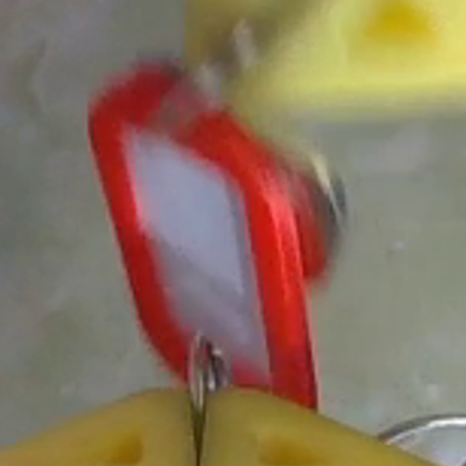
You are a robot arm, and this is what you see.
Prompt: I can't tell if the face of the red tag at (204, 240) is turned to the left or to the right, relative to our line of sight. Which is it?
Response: Left

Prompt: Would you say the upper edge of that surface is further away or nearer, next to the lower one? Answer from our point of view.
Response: Nearer

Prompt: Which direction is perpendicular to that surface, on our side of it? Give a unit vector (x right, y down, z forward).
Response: x=-0.64, y=0.54, z=-0.55

